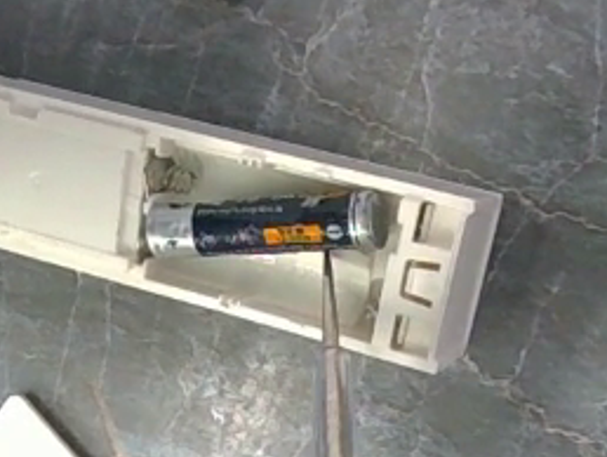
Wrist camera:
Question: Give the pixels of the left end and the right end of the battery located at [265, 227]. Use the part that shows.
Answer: [143, 231] and [384, 222]

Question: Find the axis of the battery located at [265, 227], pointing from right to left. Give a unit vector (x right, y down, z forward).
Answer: [-0.90, 0.04, 0.44]

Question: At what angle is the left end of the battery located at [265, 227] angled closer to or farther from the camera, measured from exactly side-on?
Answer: 28 degrees farther from the camera

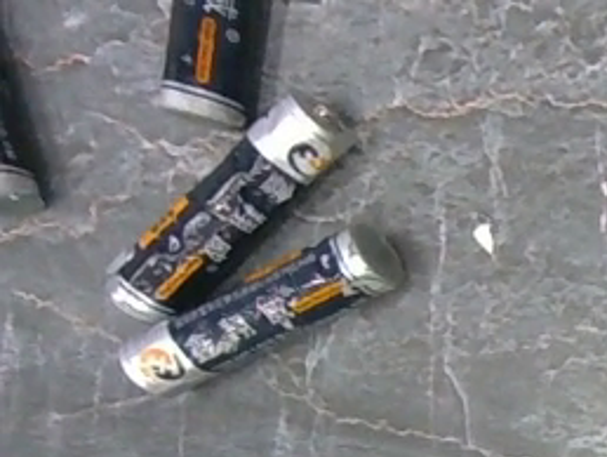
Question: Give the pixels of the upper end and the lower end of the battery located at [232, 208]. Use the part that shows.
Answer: [331, 107] and [127, 314]

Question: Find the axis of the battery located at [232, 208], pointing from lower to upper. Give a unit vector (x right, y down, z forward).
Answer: [0.62, -0.71, -0.34]

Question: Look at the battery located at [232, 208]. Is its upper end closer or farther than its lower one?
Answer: closer

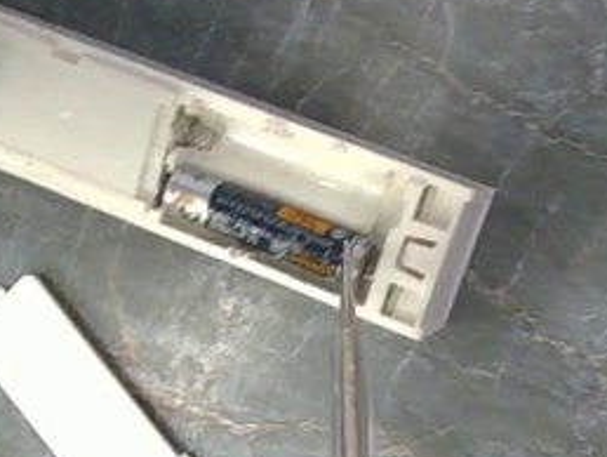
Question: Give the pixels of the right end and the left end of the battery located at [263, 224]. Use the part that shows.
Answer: [359, 263] and [164, 185]

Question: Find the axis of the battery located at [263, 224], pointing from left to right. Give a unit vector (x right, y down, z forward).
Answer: [0.90, 0.35, -0.25]

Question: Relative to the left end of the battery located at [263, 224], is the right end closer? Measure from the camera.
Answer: yes

